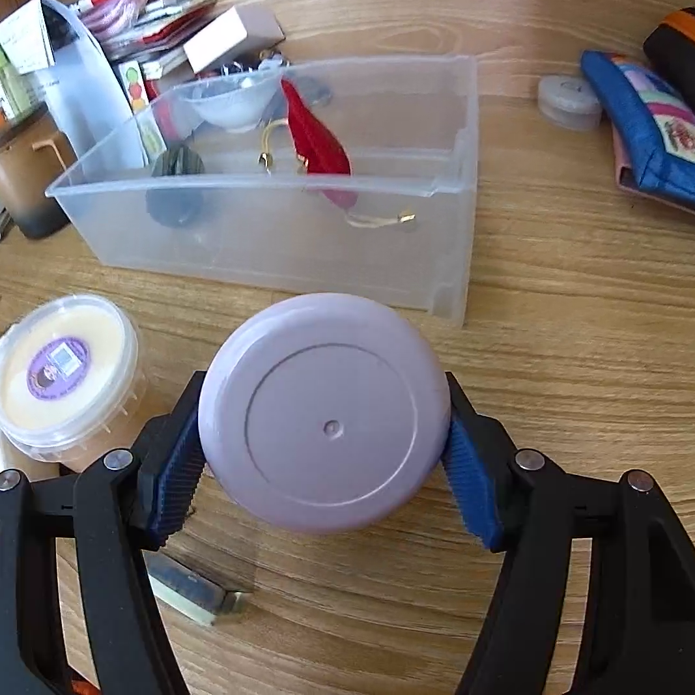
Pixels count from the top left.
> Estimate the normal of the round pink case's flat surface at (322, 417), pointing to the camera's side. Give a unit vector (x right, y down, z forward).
[0.16, 0.00, -0.99]
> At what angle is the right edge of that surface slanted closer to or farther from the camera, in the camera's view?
6° farther
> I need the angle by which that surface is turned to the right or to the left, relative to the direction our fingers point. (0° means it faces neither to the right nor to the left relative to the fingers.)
6° right
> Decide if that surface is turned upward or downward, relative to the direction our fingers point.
up
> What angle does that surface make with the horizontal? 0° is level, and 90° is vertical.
38°
